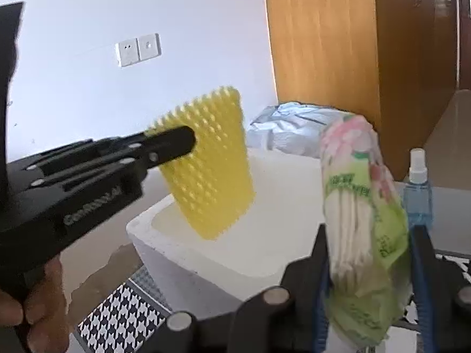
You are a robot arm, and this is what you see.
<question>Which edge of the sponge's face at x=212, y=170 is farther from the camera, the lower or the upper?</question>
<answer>Lower.</answer>
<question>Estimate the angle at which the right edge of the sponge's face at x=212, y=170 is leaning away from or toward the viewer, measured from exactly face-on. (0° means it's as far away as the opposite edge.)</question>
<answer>Away by 33 deg.</answer>
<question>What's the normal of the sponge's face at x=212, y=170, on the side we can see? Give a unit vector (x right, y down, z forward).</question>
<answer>[0.56, 0.37, -0.74]</answer>
